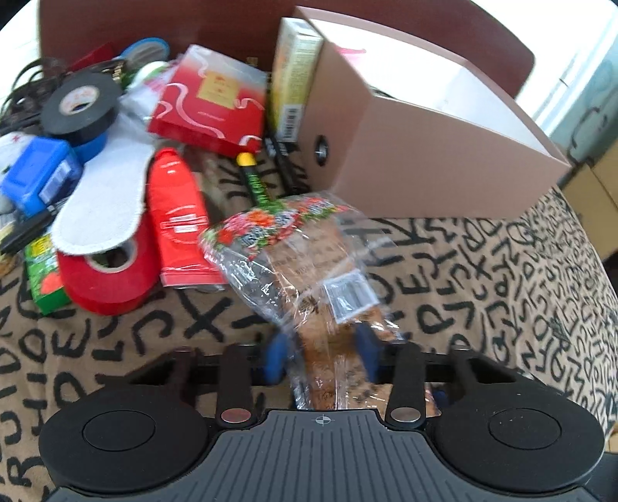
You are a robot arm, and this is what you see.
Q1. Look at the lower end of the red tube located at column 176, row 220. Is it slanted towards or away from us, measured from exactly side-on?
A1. Towards.

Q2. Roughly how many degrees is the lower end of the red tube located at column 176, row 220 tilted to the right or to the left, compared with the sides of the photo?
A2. Right by 9°.

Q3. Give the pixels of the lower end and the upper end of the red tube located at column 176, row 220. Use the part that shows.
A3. column 190, row 293 and column 168, row 146

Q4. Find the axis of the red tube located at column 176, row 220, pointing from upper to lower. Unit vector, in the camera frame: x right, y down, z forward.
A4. x=0.38, y=0.83, z=-0.42

